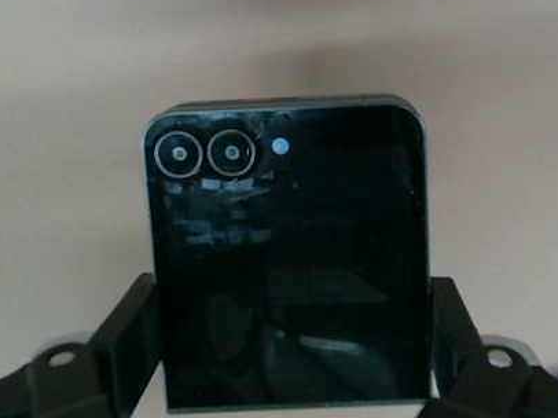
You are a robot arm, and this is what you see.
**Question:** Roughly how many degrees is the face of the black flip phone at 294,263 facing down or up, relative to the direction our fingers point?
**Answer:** 3° down.

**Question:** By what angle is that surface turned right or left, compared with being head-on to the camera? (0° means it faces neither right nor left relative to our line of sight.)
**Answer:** 4° left.

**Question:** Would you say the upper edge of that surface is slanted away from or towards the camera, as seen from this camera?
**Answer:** Towards the camera.

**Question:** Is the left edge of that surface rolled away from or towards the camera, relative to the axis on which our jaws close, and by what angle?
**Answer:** 0°.

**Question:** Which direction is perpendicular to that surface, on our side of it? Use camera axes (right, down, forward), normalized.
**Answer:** x=-0.10, y=0.34, z=-0.93

